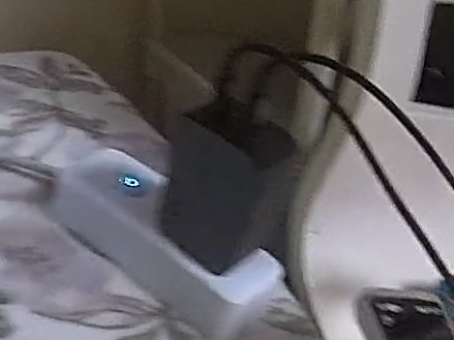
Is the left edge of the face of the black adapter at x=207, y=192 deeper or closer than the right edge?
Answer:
Deeper.
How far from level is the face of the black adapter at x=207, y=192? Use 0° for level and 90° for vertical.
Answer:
89°.
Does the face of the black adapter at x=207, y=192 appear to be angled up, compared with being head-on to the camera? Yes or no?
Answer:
No.
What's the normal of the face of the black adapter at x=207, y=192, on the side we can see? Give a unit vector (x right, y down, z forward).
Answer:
(-0.51, 0.32, -0.80)
